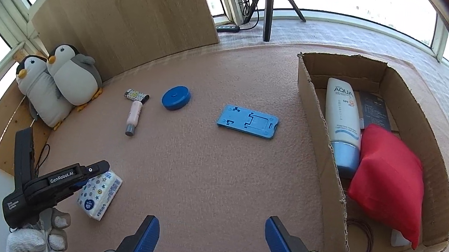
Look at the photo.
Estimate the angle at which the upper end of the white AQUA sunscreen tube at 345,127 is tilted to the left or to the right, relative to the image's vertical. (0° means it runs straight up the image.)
left by 6 degrees
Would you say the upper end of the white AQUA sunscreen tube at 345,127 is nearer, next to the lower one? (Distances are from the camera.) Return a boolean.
false
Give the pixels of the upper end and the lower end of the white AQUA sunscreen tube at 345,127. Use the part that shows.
336,77 and 347,178
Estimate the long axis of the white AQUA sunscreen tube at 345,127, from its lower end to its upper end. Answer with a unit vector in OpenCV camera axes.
x=0.25, y=-0.82, z=0.52
